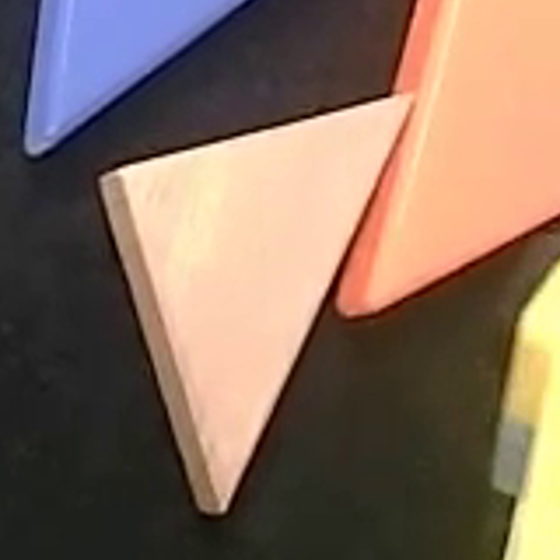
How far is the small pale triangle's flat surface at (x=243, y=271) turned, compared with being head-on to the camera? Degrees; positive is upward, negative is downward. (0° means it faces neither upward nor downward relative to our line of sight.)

1

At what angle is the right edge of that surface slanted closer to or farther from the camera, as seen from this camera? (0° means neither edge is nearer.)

23 degrees farther.

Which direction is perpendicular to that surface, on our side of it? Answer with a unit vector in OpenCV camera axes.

x=0.42, y=0.00, z=-0.91

